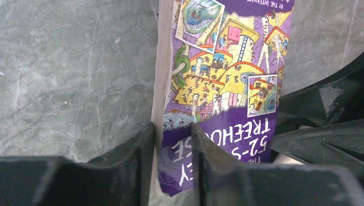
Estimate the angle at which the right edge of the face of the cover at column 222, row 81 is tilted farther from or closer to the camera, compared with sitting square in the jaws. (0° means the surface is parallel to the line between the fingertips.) farther by 26°
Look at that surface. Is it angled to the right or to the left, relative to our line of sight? right
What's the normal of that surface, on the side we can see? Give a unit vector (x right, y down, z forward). (0.44, 0.18, -0.88)
